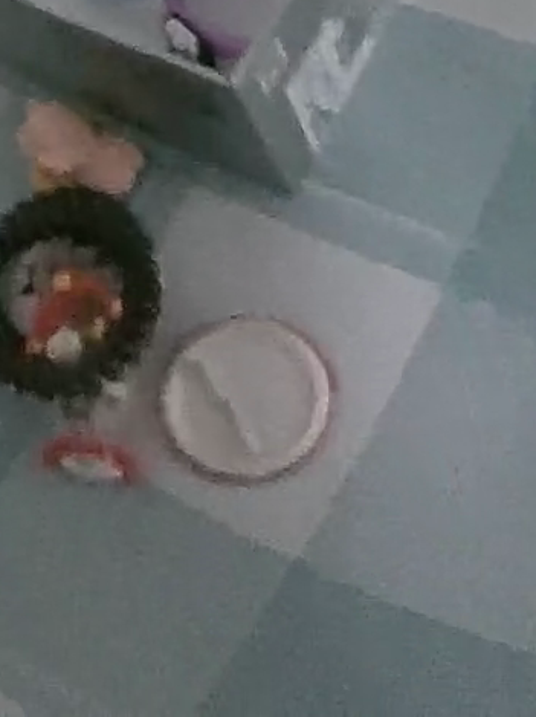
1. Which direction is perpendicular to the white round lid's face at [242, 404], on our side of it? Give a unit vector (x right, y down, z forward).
(-0.23, -0.20, -0.95)
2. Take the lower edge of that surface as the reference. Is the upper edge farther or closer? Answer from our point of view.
farther
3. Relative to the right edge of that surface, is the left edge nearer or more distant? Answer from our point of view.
more distant
